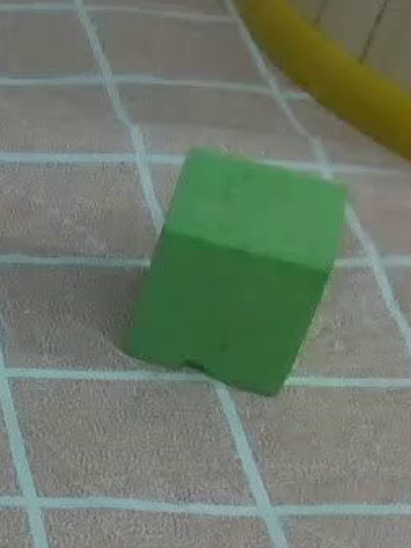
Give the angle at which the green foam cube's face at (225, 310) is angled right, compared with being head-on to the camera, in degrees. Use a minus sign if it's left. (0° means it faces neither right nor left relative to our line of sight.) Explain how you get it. Normal (right, down, forward): (-0.13, 0.55, -0.83)
Result: -9
